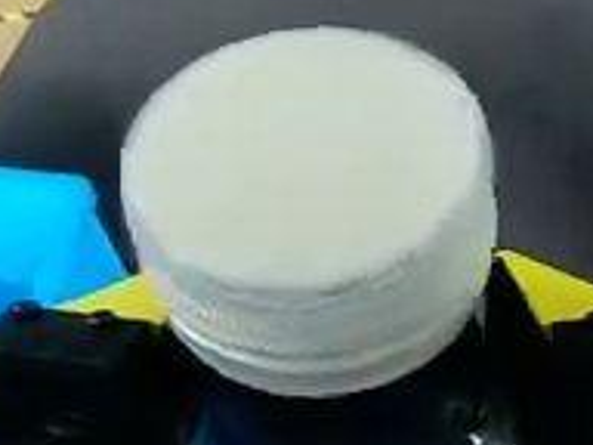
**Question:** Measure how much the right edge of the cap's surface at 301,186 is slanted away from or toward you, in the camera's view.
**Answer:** 5 degrees toward

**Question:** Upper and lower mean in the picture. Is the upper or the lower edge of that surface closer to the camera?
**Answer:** lower

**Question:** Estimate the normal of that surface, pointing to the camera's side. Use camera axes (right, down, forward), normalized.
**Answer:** (-0.09, -0.35, -0.93)

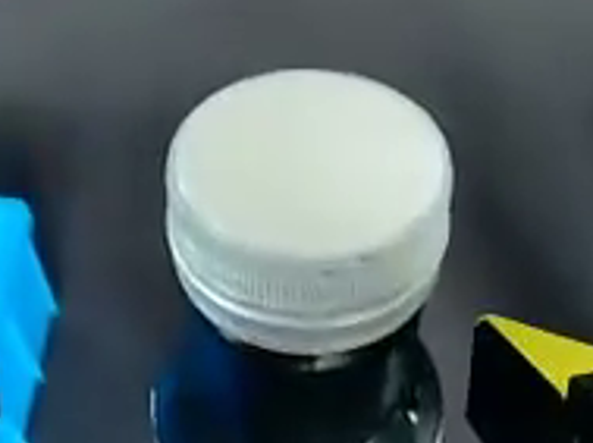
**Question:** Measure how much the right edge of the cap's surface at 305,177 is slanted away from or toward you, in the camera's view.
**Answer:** 4 degrees away

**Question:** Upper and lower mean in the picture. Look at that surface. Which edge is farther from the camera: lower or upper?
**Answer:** upper

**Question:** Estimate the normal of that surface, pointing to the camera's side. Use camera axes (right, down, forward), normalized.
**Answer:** (0.05, -0.58, -0.82)

